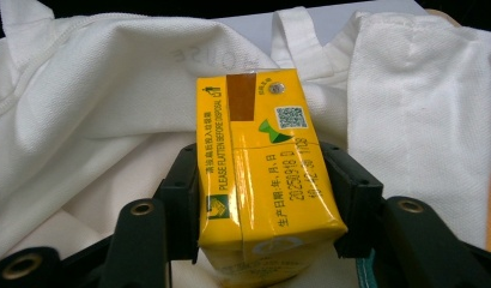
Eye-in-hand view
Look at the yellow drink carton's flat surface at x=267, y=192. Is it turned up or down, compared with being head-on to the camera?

Up.

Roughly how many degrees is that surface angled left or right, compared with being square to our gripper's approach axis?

5 degrees left.

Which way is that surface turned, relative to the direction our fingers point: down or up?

Up.

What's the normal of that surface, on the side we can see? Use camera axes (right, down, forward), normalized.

[-0.03, -0.36, -0.93]

